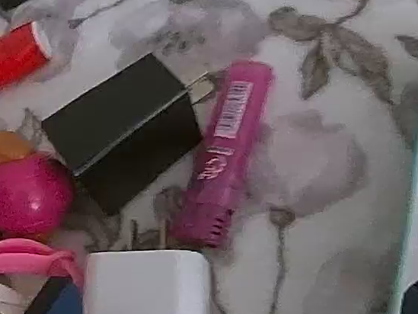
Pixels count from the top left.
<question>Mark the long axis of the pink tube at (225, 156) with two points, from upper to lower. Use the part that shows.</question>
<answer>(254, 60) and (196, 252)</answer>
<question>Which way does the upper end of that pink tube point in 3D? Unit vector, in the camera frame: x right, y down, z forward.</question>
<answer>x=0.28, y=-0.89, z=0.36</answer>
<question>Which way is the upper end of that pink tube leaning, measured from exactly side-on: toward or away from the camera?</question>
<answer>away</answer>
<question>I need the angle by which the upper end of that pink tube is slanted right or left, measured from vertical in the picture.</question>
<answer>17° right</answer>
